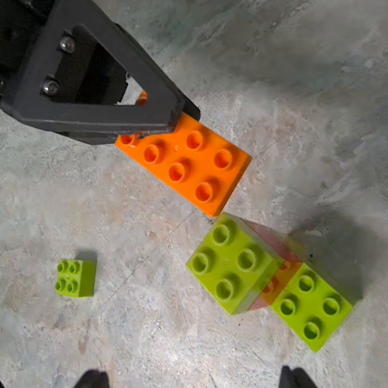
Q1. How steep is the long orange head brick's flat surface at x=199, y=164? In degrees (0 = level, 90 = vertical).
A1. 15 deg

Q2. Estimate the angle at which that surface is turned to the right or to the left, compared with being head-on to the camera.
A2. 14 deg left

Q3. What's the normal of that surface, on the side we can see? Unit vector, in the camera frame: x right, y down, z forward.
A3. [-0.25, -0.04, -0.97]

